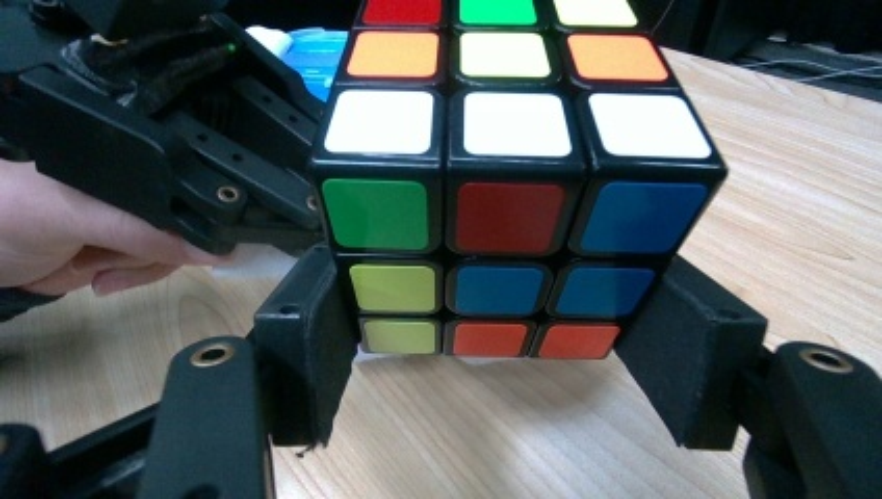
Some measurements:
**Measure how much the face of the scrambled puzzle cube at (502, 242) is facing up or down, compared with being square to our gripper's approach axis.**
32 degrees down

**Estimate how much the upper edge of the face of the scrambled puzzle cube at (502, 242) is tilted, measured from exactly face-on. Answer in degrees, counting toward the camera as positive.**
49

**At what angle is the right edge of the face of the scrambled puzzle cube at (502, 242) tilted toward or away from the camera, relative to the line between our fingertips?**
1 degree toward

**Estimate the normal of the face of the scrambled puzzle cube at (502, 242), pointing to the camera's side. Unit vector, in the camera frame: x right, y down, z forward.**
x=-0.01, y=0.76, z=-0.65

